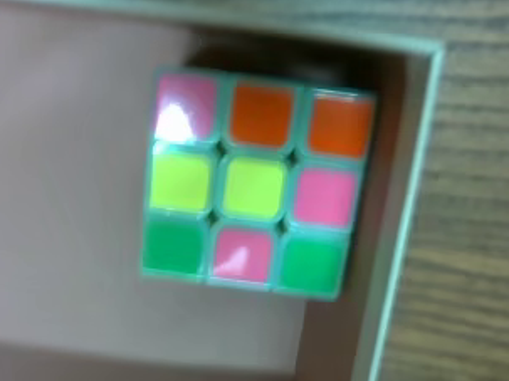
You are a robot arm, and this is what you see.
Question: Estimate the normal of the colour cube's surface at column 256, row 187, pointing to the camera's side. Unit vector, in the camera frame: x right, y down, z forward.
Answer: x=0.00, y=0.21, z=-0.98

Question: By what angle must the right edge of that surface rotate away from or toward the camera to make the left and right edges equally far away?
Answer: 0 deg

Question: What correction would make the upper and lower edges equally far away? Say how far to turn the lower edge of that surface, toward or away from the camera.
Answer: turn it 12 deg toward the camera

